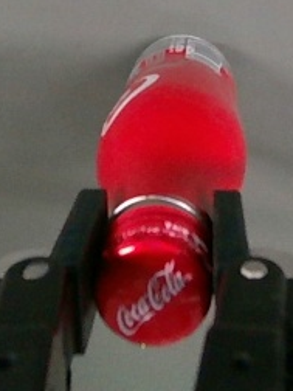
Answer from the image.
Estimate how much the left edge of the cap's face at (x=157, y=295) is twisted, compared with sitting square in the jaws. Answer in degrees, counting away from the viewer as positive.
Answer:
-1
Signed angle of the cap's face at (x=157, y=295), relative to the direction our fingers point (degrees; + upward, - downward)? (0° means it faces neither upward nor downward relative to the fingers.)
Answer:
4
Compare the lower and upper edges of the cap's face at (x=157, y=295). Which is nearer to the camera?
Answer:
The upper edge
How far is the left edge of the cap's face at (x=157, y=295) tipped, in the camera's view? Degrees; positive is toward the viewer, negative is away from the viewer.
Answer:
-2
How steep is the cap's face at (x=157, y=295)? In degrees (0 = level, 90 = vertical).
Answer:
8°
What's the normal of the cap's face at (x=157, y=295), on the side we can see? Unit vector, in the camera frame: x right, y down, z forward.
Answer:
[-0.05, 0.33, -0.94]
